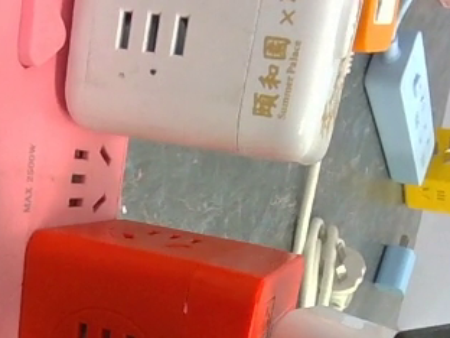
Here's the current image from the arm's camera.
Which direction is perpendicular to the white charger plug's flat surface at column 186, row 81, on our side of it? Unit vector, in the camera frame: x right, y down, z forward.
[-0.26, 0.20, -0.94]
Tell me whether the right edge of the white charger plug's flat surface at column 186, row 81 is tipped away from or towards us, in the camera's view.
towards us
